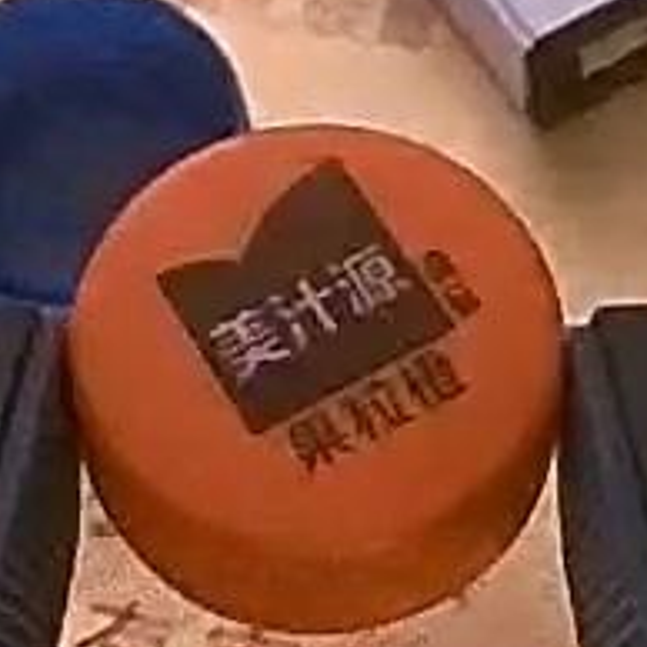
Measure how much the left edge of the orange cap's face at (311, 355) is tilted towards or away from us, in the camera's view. 3° away
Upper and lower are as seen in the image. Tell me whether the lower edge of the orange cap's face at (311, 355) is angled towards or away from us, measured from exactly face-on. towards
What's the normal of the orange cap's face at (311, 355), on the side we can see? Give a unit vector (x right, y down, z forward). [-0.05, -0.40, -0.92]
